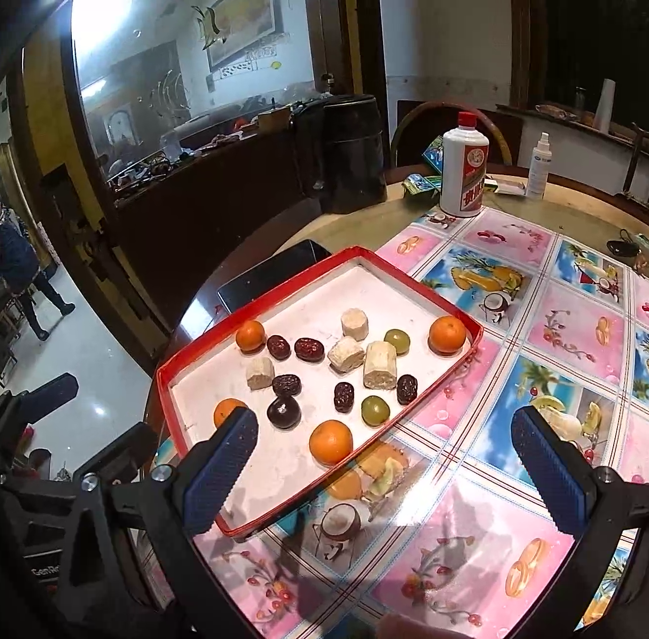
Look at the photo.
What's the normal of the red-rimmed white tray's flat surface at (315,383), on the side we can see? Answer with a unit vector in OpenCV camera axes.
(-0.19, -0.67, -0.72)
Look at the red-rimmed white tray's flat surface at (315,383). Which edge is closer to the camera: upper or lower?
the lower edge
